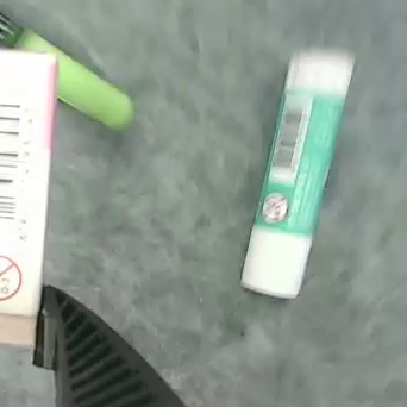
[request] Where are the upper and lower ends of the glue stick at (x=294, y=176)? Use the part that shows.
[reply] (x=323, y=50) and (x=267, y=294)
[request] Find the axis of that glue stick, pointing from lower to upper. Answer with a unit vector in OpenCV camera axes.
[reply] x=0.19, y=-0.98, z=-0.09
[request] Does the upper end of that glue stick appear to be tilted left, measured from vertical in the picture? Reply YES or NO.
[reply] NO
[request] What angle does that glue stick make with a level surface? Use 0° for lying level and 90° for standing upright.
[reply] 3 deg
